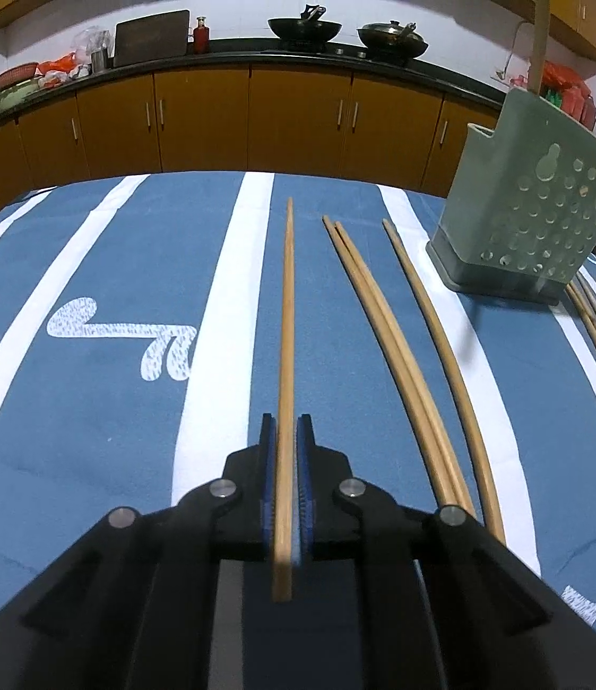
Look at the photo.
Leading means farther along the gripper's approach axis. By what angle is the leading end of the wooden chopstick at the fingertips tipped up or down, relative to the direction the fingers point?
Up by 36°.
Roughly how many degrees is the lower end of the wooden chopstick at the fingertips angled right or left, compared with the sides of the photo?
Left by 1°.
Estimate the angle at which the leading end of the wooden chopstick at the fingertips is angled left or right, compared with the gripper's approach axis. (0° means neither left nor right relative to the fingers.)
Right by 2°.
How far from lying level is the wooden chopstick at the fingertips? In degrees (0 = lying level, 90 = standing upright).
1°.
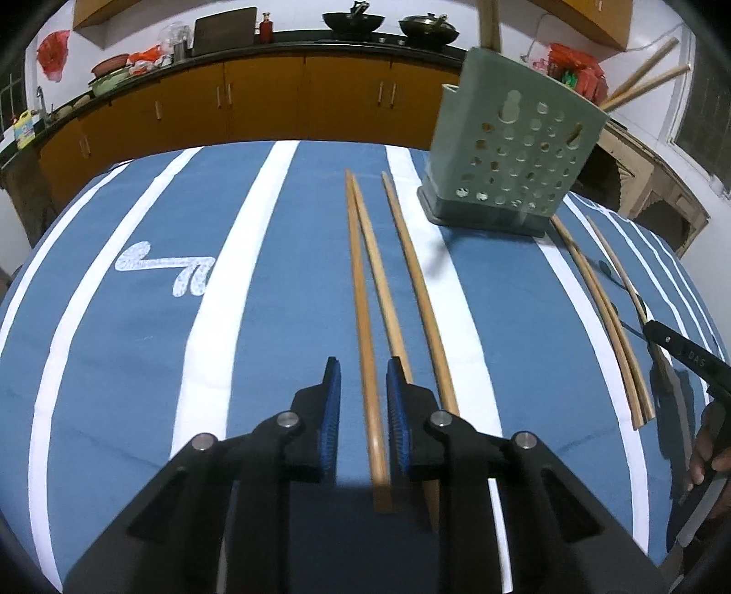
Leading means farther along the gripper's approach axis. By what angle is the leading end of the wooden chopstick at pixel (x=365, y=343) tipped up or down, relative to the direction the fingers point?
Up by 37°.
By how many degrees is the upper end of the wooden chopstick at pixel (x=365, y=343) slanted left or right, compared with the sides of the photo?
Left by 6°.
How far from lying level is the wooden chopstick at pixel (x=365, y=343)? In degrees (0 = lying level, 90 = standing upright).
0°.
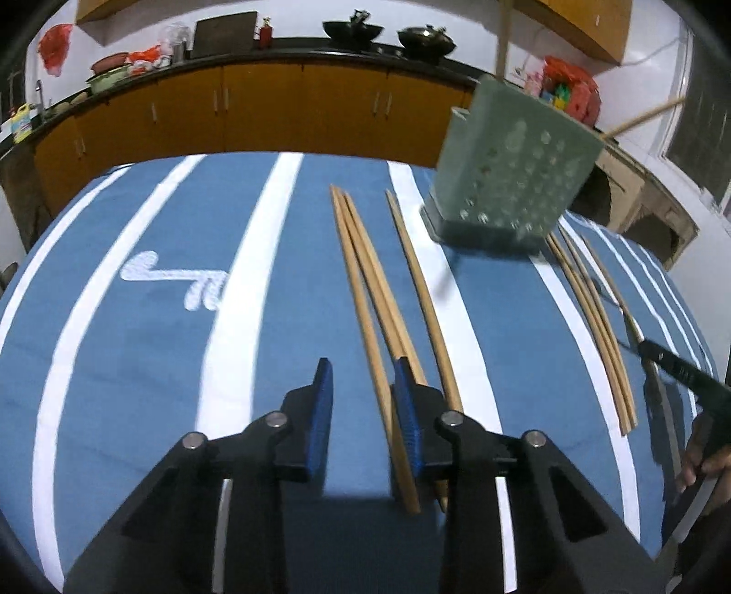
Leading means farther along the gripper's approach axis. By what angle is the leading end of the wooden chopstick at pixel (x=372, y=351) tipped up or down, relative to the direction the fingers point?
Up by 37°.
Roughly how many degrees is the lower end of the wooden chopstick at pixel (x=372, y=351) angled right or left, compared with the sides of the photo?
Right by 14°.
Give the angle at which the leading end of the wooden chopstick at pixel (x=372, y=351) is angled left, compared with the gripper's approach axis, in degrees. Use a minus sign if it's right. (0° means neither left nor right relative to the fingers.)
14
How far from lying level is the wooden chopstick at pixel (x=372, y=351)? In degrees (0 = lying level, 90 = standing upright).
0°.
